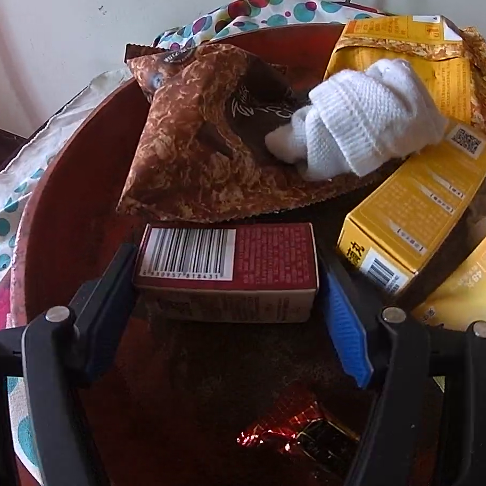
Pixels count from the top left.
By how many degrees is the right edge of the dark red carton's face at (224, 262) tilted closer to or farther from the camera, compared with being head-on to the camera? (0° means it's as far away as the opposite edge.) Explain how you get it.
Normal (right, down, forward): [-0.03, -0.52, -0.85]
Result: 5 degrees closer to the camera
